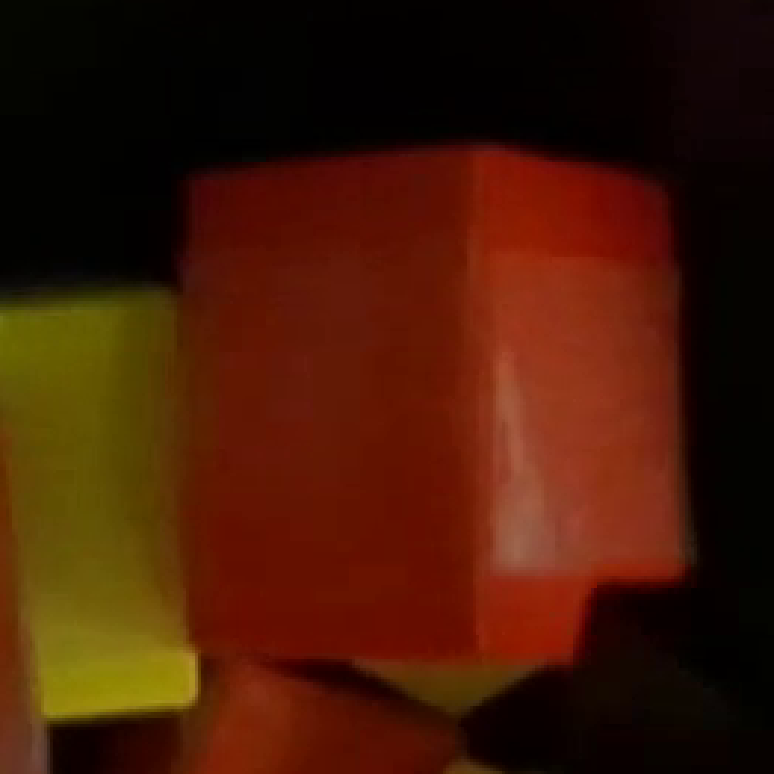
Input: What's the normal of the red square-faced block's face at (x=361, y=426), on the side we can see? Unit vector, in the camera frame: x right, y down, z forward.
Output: x=-0.52, y=-0.02, z=-0.85
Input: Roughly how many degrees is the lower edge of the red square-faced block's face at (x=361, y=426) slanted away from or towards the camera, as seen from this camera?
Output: towards by 1 degree
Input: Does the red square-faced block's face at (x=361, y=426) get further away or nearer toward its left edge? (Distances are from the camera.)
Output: further away
